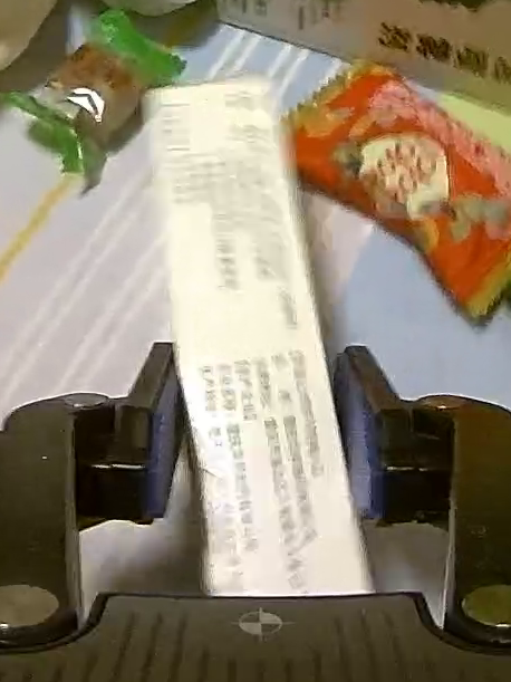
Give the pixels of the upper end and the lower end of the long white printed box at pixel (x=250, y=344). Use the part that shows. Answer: (x=208, y=79) and (x=294, y=607)
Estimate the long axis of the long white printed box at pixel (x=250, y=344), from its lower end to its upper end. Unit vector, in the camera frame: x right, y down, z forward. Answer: x=-0.15, y=-0.94, z=0.32
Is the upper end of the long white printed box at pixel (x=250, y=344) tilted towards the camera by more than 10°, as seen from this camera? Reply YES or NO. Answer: NO
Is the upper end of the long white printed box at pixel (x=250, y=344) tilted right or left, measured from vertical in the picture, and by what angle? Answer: 9° left
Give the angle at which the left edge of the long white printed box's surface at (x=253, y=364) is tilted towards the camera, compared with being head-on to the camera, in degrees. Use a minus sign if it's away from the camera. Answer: -4
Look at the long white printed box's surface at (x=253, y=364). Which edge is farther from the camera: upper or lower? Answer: upper
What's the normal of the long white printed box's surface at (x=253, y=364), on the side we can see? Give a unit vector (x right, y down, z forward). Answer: x=-0.07, y=-0.31, z=-0.95
